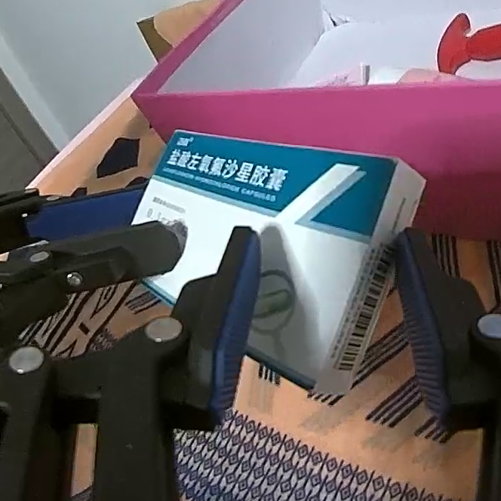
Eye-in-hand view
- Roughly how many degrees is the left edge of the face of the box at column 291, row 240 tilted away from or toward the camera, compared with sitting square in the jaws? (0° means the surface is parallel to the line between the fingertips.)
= away from the camera by 34 deg
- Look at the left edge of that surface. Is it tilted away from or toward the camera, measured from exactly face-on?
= away from the camera
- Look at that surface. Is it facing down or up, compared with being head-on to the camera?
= up
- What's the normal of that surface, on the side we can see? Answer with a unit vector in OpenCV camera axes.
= [-0.67, -0.26, -0.70]
